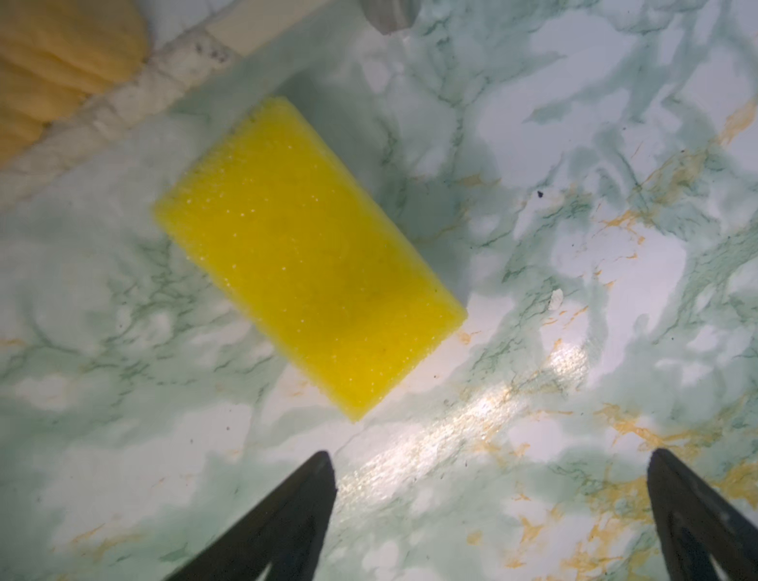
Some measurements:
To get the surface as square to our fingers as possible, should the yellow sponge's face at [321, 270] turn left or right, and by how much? turn it 5° left
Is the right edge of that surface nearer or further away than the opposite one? nearer
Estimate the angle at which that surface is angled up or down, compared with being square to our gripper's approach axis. 18° up
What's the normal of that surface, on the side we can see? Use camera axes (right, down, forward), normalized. x=-0.23, y=0.17, z=-0.96
